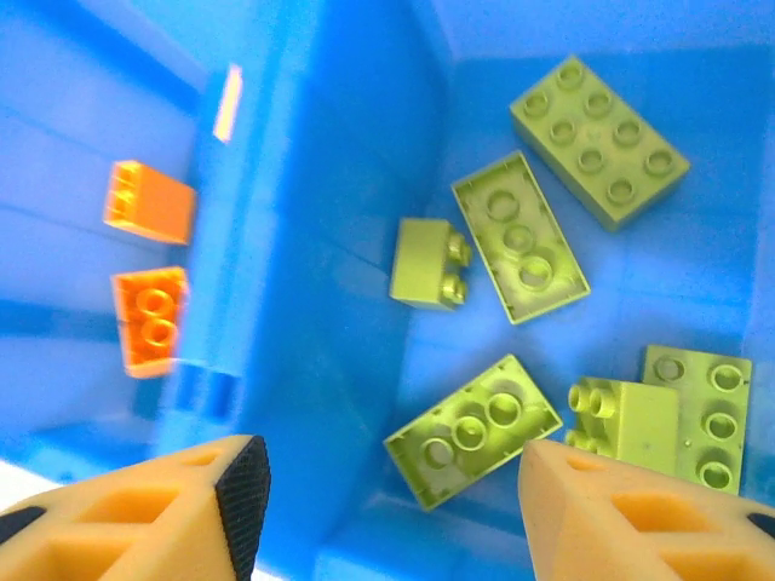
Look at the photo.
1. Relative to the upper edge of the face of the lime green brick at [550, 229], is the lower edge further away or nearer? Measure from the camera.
nearer
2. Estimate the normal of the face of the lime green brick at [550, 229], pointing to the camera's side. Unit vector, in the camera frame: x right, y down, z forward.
[-0.29, -0.10, -0.95]
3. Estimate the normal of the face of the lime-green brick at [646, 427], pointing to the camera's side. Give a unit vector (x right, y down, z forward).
[0.03, -0.18, -0.98]
